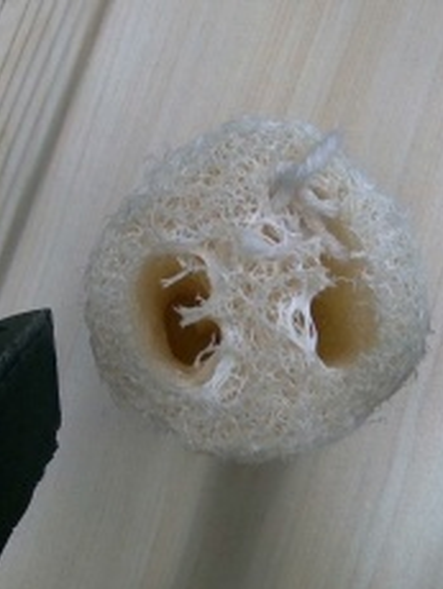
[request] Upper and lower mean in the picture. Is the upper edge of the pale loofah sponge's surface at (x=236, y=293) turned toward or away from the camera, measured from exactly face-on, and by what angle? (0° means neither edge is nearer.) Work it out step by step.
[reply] Normal (right, down, forward): (-0.11, 0.11, -0.99)
Result: 6° toward the camera.
